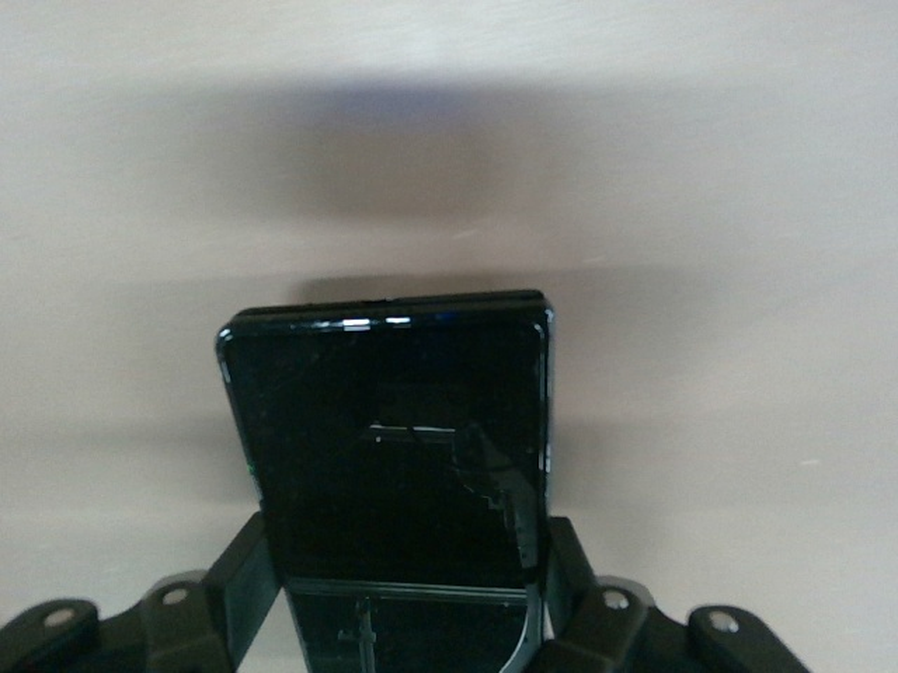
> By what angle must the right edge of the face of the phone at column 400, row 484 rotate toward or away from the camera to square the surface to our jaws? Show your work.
Normal (right, down, forward): (-0.04, 0.38, -0.93)
Line between the fingertips: (1.00, -0.01, 0.00)
Result: turn it 3 deg away from the camera
